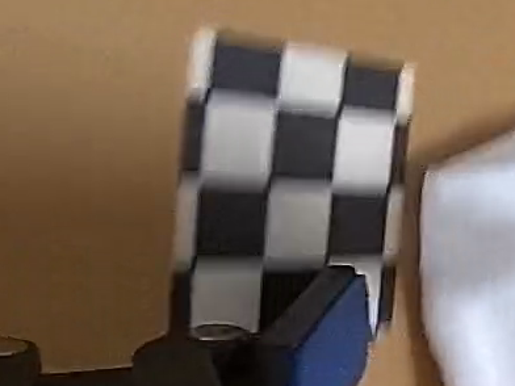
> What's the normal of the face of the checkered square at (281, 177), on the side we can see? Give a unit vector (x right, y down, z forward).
x=0.60, y=0.14, z=-0.79
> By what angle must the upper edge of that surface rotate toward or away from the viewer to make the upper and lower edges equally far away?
Turn it 9° away from the viewer
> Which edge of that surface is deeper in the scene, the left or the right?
Right
